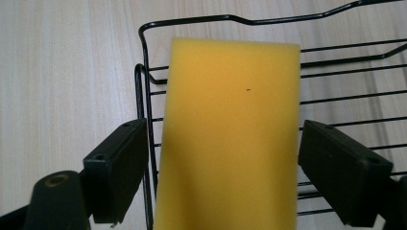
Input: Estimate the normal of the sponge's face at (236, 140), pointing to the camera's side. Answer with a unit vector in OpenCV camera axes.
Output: (-0.03, -0.12, -0.99)
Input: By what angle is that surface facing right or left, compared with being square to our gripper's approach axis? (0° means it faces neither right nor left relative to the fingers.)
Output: Left by 2°
